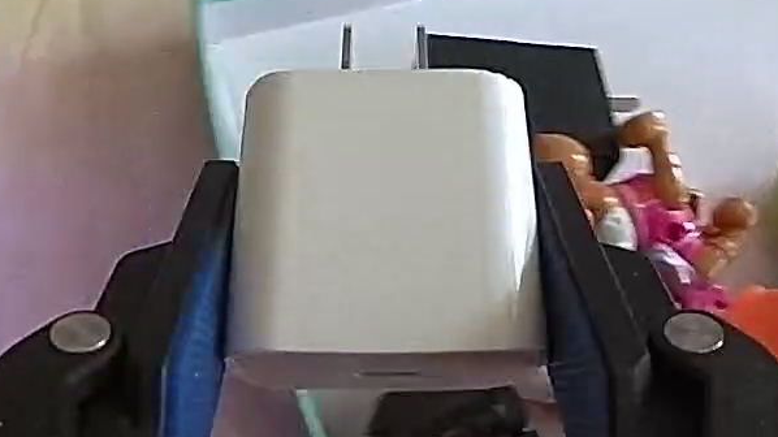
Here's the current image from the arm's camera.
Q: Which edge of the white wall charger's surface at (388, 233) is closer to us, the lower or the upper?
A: the lower edge
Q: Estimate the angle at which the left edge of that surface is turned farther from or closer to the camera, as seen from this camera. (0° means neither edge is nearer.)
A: closer to the camera by 1°
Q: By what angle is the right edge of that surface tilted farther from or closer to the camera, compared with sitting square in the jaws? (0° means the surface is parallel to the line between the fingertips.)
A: 0°
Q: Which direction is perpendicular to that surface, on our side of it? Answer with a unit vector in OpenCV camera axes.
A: [0.02, -0.30, -0.95]
